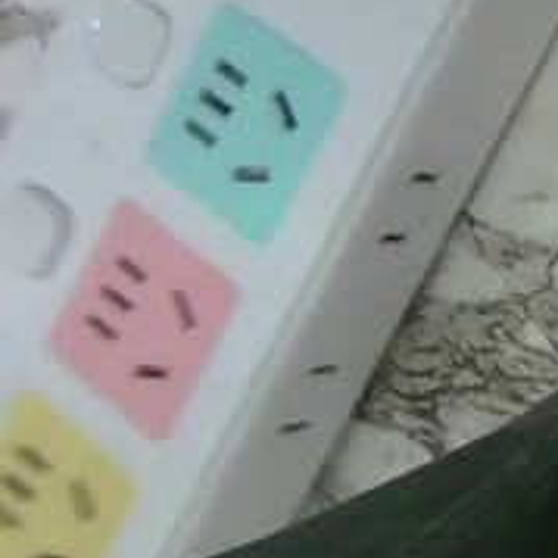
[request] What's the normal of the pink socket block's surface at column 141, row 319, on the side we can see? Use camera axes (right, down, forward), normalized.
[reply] [-0.74, 0.05, -0.68]
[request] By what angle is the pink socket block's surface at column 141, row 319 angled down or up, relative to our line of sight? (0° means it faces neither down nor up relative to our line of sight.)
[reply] 6° down.
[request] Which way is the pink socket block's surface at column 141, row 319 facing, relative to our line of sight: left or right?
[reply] Left.
